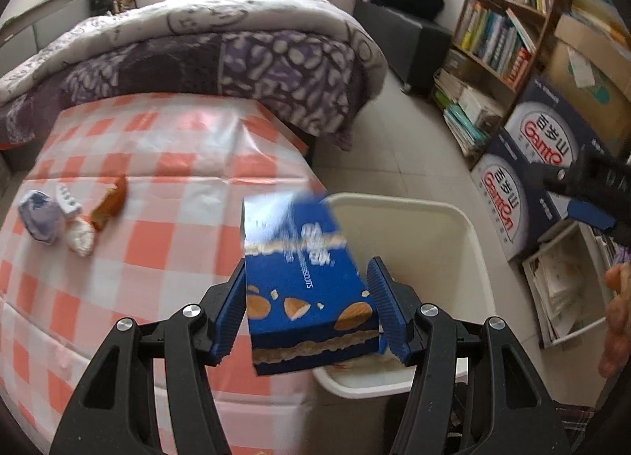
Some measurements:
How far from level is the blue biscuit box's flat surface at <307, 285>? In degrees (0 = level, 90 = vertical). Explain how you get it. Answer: Normal (right, down, forward): x=0.04, y=-0.66, z=-0.75
Up: x=0.14, y=-0.50, z=-0.86
Result: 12 degrees
